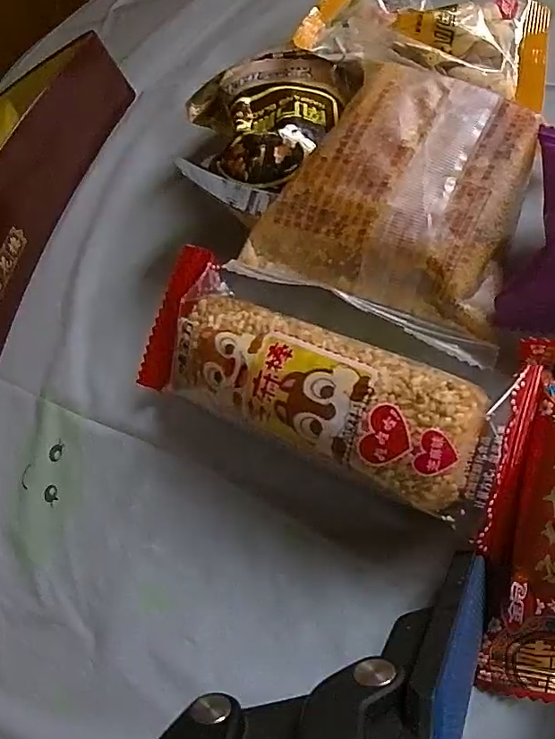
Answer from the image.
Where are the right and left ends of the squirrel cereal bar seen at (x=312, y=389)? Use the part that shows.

(x=476, y=467) and (x=154, y=306)

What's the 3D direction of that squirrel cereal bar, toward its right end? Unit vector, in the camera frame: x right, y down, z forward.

x=0.74, y=0.36, z=-0.57

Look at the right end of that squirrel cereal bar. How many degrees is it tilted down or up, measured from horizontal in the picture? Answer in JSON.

{"direction": "down", "degrees": 27}

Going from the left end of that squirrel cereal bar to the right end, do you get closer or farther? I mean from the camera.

Closer.

